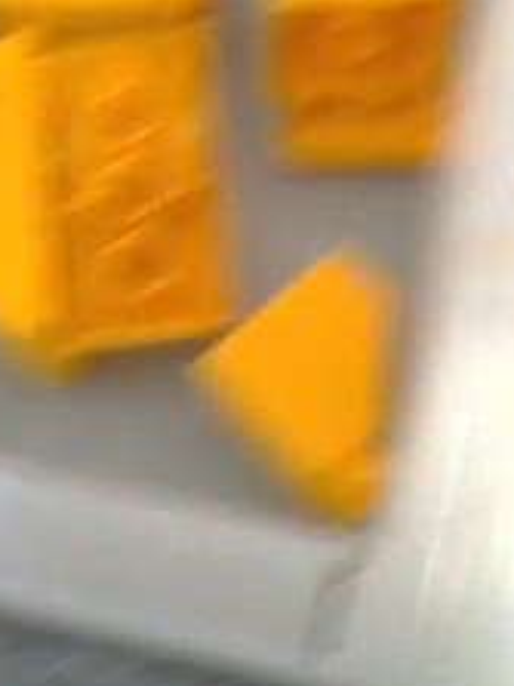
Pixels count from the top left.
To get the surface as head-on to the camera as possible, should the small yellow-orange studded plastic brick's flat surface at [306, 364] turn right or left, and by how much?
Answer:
turn it 1 degree right
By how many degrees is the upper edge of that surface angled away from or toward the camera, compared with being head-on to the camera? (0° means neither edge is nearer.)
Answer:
19 degrees away
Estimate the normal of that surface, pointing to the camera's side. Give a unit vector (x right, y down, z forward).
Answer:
x=-0.06, y=-0.35, z=-0.94
